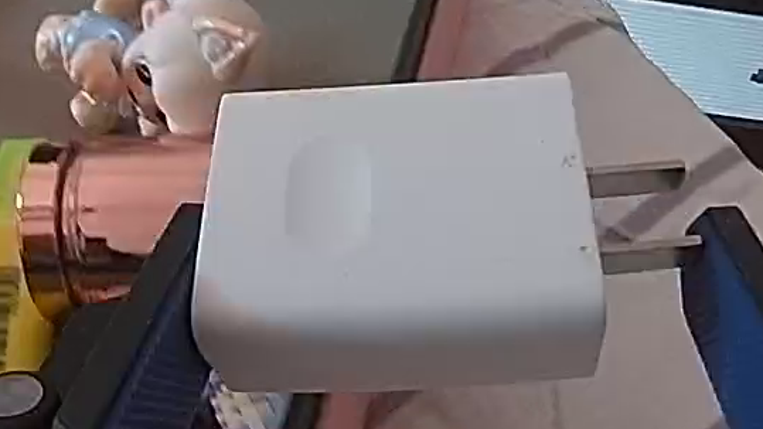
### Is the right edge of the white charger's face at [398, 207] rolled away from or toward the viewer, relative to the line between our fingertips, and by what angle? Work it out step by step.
Normal (right, down, forward): x=-0.09, y=-0.53, z=-0.84
Line between the fingertips: x=1.00, y=0.01, z=-0.08
Result: 2 degrees toward.

